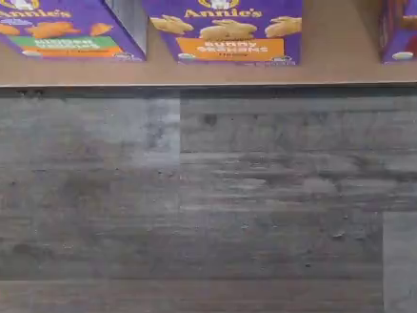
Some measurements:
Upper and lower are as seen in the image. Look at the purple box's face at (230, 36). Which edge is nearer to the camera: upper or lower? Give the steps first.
Normal (right, down, forward): (-0.03, 0.99, -0.15)
Result: Upper
